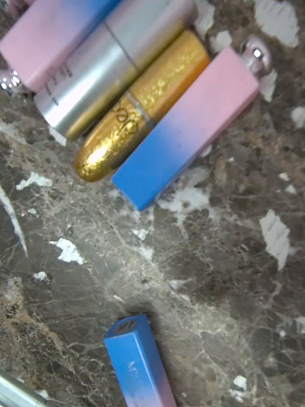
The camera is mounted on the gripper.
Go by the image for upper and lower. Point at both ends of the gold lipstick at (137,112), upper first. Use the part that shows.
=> (199,38) and (82,178)
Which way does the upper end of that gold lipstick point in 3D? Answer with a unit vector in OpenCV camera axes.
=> (0.69, -0.70, -0.19)
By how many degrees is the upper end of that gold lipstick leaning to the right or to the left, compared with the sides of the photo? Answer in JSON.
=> {"direction": "right", "degrees": 40}
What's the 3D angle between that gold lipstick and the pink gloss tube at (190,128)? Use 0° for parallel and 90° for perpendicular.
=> 1 deg.
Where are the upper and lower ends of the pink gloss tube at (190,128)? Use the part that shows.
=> (265,44) and (127,198)
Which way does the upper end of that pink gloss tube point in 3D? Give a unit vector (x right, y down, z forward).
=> (0.69, -0.69, -0.21)
